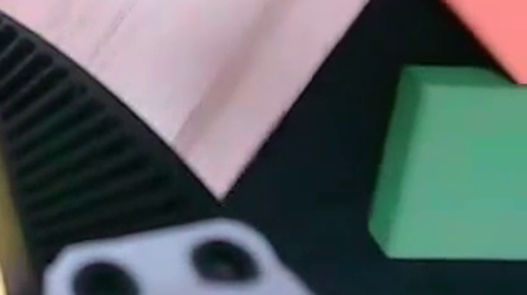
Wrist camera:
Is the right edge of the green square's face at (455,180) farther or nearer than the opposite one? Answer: farther
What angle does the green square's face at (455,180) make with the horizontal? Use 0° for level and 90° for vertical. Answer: 4 degrees
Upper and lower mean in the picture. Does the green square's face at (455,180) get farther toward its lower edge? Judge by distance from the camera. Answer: yes
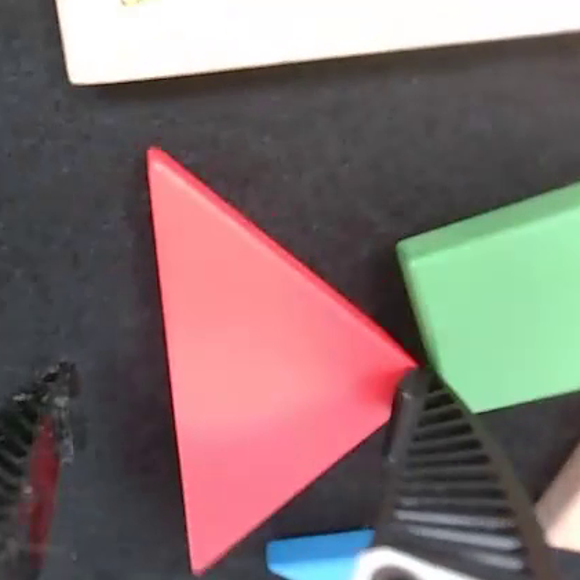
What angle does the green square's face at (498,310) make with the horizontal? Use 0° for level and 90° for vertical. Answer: 3 degrees
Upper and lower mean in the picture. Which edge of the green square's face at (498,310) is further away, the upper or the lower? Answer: lower
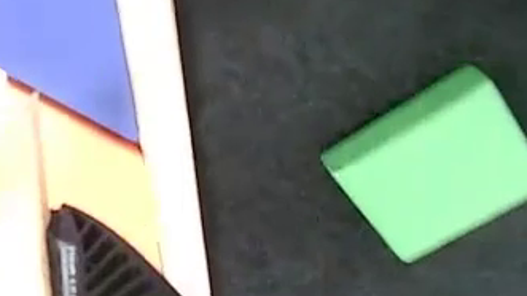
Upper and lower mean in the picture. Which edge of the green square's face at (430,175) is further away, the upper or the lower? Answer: lower
